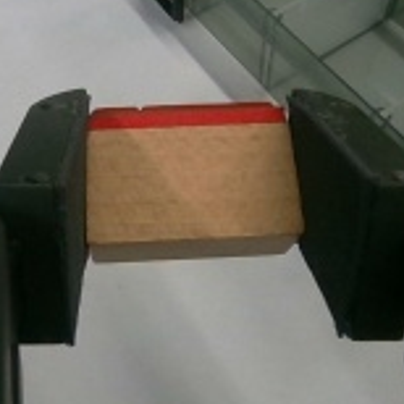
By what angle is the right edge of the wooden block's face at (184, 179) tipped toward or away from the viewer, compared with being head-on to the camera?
Away from the viewer by 4°

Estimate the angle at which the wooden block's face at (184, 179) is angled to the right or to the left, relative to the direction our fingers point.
0°

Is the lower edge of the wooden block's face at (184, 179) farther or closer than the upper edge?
Closer

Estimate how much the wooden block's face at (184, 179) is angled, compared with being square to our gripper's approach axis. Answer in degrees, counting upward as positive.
38

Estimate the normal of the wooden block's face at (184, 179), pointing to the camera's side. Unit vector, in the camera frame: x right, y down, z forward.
x=0.09, y=-0.26, z=-0.96

